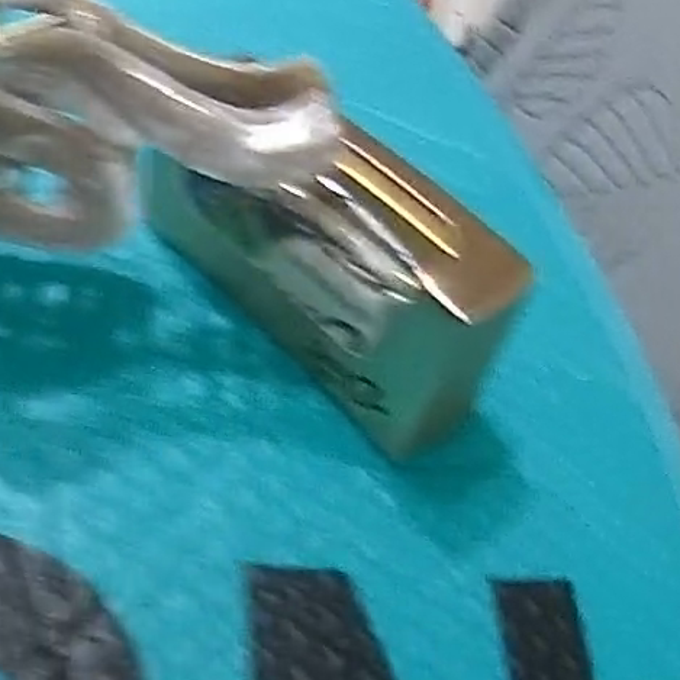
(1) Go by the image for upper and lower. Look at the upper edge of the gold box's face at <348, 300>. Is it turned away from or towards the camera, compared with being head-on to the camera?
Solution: Towards.
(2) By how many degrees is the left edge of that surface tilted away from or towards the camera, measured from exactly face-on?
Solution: 39 degrees away.
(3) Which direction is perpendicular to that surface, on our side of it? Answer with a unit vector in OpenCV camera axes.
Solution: [-0.61, 0.32, -0.72]
